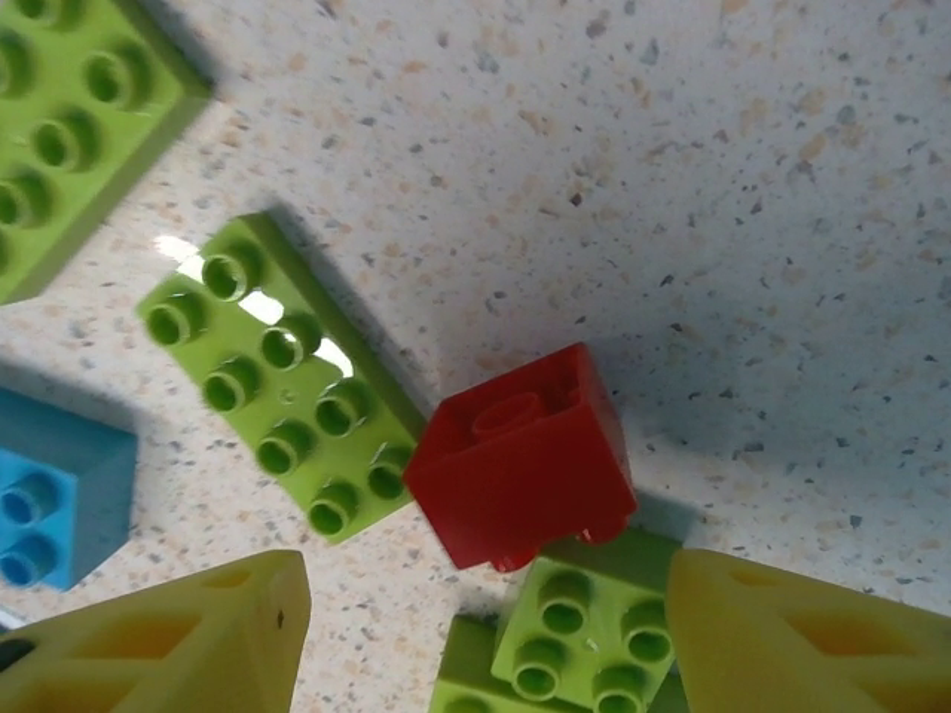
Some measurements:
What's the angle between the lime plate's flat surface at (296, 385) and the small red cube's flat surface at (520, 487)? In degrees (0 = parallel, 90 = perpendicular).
3 degrees
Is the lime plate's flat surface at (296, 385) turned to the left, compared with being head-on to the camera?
Yes
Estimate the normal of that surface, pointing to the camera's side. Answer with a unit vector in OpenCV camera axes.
(-0.12, 0.28, -0.95)
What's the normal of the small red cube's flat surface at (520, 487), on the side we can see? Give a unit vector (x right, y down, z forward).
(-0.17, 0.29, -0.94)
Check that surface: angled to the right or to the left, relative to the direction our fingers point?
Left
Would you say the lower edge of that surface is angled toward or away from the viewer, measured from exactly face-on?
Away
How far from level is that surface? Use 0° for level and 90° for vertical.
1 degree
